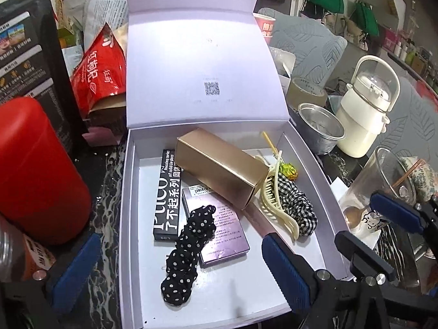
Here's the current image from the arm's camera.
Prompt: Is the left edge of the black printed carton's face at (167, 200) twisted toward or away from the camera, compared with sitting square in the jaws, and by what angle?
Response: away from the camera by 2 degrees

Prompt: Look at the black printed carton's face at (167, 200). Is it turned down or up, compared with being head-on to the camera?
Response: up

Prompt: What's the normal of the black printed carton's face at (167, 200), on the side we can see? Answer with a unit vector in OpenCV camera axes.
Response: x=0.13, y=-0.64, z=-0.75

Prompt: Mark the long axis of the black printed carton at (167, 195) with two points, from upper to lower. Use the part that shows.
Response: (170, 149) and (165, 241)

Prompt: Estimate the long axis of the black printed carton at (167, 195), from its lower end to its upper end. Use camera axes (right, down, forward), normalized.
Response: x=-0.11, y=-0.76, z=0.64

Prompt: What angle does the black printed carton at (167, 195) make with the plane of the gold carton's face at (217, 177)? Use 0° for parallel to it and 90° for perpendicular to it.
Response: 46 degrees

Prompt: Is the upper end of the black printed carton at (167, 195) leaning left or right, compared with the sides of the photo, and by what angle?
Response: right by 3 degrees

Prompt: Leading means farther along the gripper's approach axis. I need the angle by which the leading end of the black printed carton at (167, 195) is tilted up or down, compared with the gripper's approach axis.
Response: up by 38 degrees

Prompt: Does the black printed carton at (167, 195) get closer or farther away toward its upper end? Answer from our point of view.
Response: farther away

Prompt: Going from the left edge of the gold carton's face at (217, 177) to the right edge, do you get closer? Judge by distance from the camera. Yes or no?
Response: yes

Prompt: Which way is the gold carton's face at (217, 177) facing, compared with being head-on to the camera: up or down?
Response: down

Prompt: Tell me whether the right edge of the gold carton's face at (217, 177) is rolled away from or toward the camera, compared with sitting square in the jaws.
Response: toward the camera

